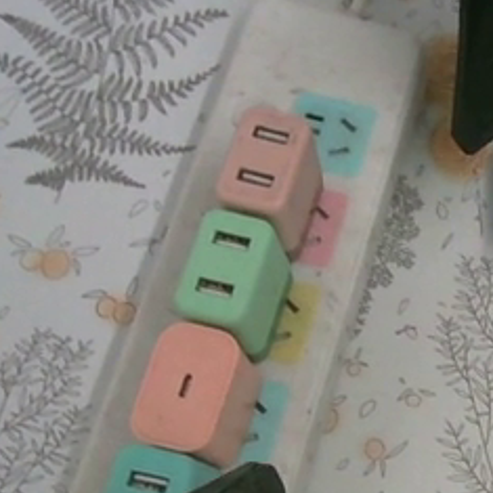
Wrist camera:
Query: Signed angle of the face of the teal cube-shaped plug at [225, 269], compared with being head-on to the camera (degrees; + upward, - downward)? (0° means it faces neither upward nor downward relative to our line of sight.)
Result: 23
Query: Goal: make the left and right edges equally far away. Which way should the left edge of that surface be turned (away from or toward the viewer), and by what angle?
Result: turn it 12 degrees toward the viewer
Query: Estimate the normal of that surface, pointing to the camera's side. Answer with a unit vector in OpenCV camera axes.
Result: x=-0.17, y=-0.40, z=-0.90
